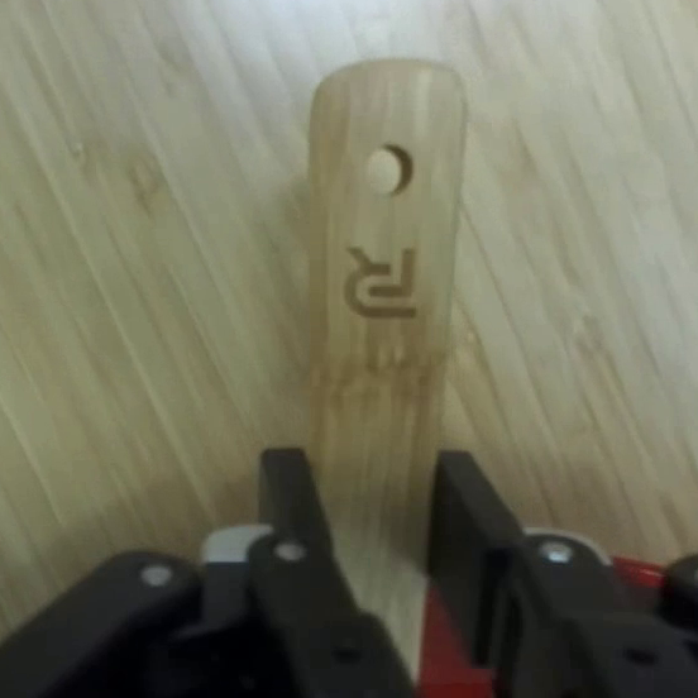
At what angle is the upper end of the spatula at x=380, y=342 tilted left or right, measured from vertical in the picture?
Right by 1°.
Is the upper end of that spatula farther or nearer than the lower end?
Nearer.
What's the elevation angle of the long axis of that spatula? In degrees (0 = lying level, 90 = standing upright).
7°.
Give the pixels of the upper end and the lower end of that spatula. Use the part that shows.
x=386, y=59 and x=374, y=615
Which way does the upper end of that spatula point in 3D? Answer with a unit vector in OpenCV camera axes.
x=0.01, y=-0.97, z=-0.24
